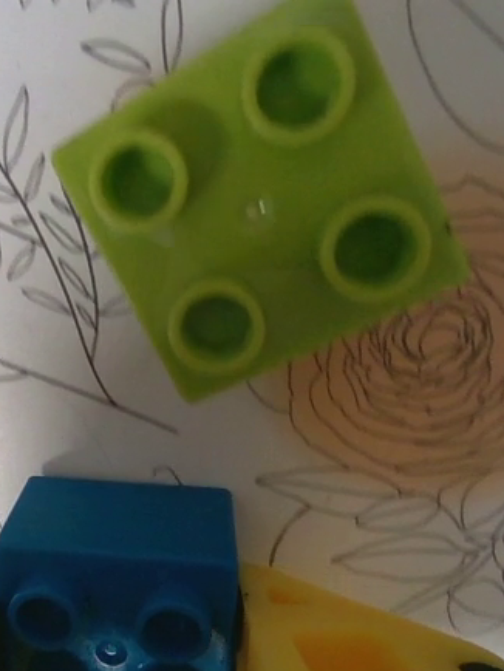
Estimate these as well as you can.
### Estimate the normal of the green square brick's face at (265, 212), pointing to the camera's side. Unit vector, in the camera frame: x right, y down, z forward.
[-0.01, 0.22, -0.98]

